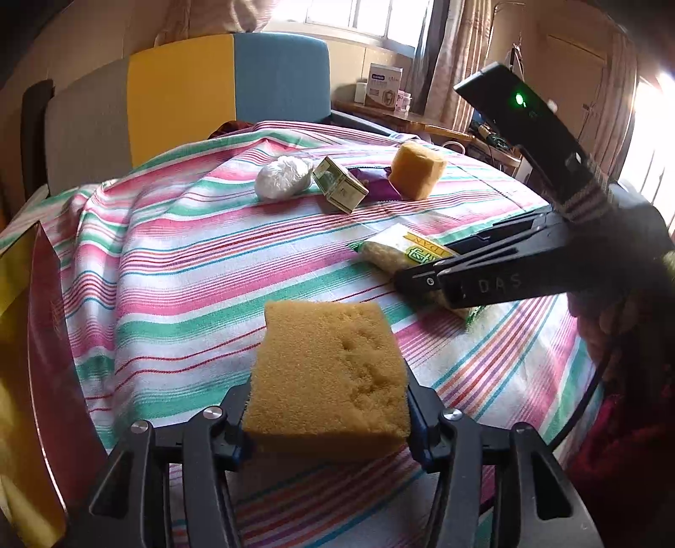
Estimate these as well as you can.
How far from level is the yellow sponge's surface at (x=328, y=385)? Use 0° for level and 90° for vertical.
6 deg
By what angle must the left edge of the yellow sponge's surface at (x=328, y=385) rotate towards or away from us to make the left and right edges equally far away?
Turn it 8 deg away from us
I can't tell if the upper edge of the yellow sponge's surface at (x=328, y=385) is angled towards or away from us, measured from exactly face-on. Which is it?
Away
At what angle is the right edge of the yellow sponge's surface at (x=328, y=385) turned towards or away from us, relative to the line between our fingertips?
6 deg away
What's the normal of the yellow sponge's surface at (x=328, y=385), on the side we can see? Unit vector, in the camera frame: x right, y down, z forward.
x=0.14, y=-0.81, z=-0.57
